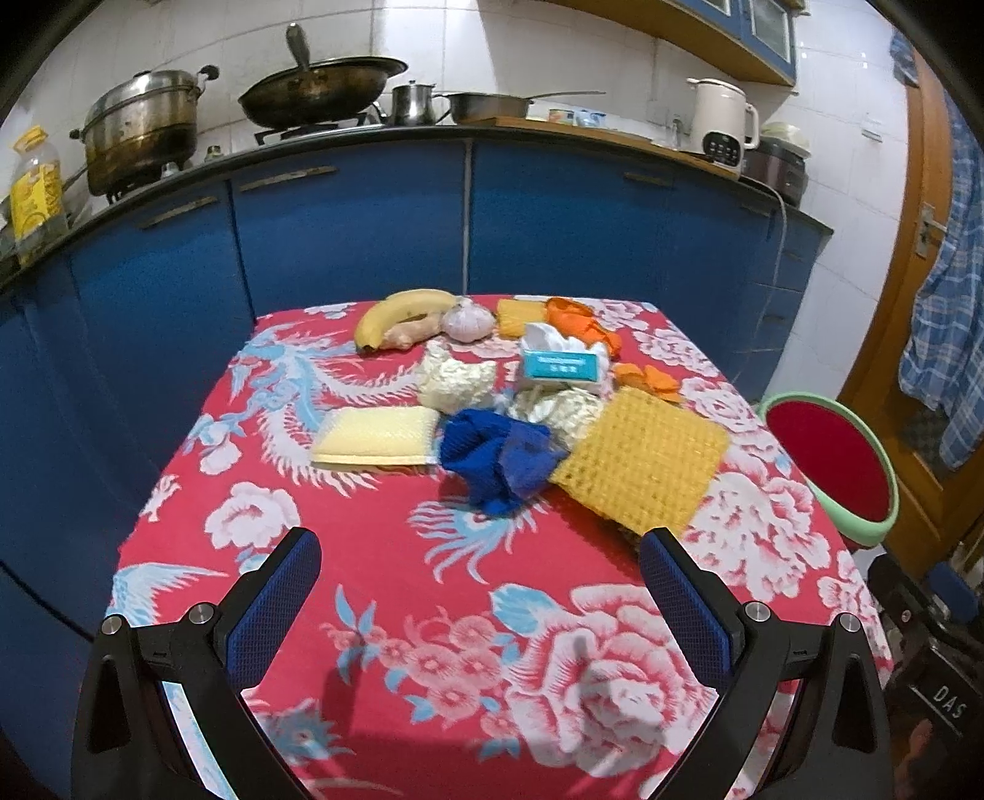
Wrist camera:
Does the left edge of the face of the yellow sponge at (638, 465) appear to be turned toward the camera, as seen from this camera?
no
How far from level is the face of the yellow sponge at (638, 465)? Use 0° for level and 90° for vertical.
34 deg
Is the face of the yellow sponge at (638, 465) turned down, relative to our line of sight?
no
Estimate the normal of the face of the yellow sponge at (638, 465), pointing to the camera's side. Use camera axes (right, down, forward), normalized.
x=-0.46, y=-0.52, z=-0.72
